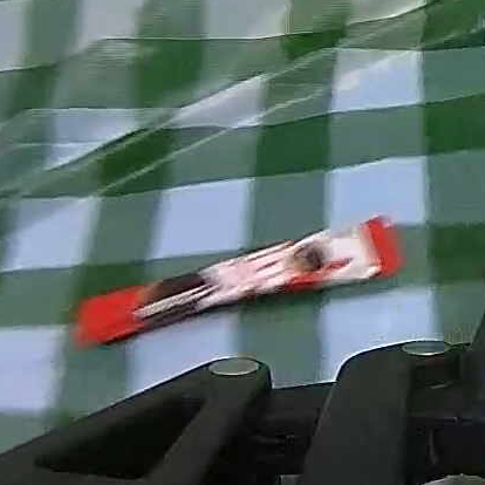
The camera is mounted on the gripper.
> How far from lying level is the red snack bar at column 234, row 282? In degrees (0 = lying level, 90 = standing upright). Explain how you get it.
Ends: right column 397, row 236; left column 73, row 326
Axis, left to right (right, down, forward): x=0.95, y=-0.27, z=-0.17
Up: x=-0.29, y=-0.64, z=-0.71
Result: 1°
